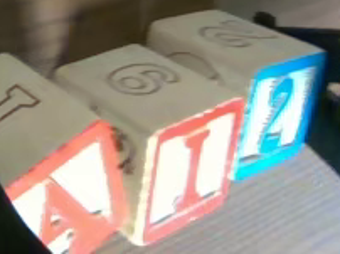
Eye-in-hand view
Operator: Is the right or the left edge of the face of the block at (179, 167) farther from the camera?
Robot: the right edge
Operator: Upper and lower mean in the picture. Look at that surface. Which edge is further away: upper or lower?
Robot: the lower edge
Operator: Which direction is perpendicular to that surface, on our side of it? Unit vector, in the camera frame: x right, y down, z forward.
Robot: [0.74, 0.44, -0.51]
